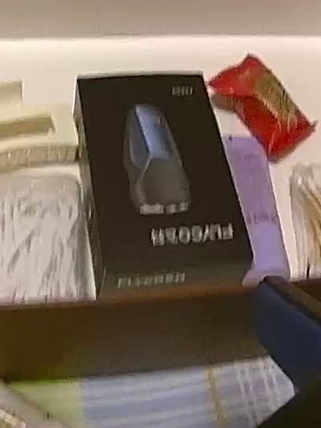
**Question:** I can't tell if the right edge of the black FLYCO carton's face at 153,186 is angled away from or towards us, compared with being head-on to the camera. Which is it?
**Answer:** away from us

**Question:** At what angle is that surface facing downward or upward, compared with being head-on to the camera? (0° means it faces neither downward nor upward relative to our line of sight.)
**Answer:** 31 deg upward

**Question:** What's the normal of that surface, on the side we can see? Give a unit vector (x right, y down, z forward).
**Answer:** (0.18, -0.47, -0.86)

